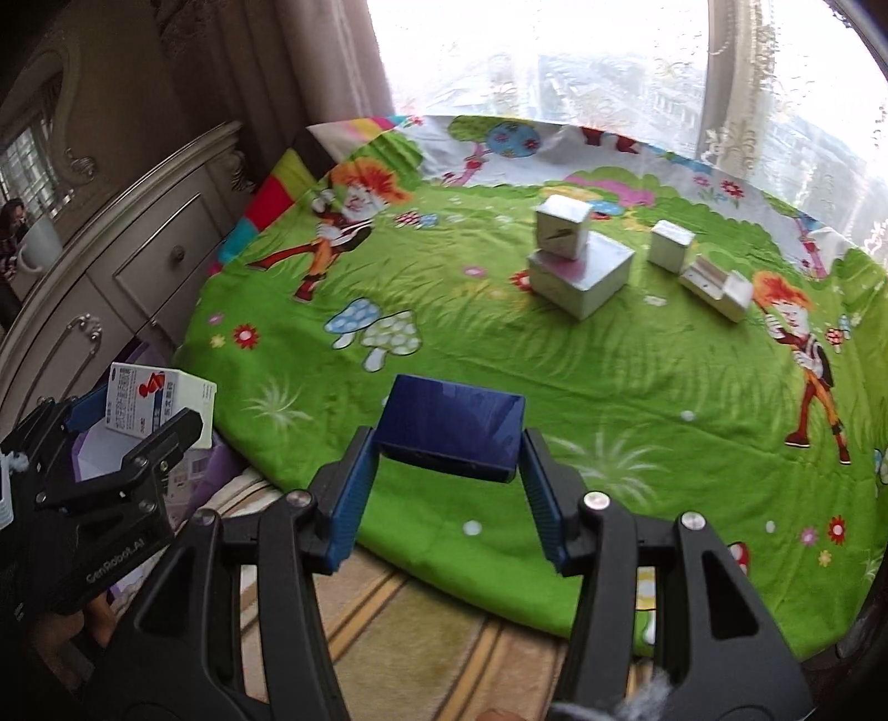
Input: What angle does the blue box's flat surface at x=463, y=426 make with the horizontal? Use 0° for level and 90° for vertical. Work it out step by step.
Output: Normal (right, down, forward): x=-0.01, y=-0.58, z=-0.81
Up: x=-0.13, y=-0.60, z=-0.79
Result: 7°
